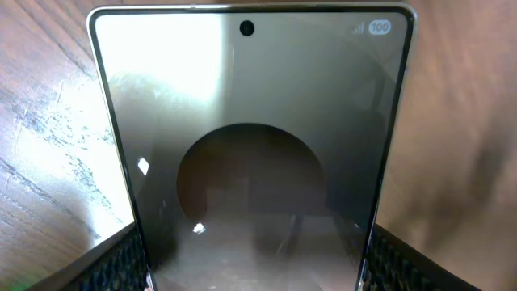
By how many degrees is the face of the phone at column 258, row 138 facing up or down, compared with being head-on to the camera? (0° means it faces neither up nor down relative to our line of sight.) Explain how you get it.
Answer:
Normal (right, down, forward): [-0.02, 0.35, -0.94]
Result: Down by 19°
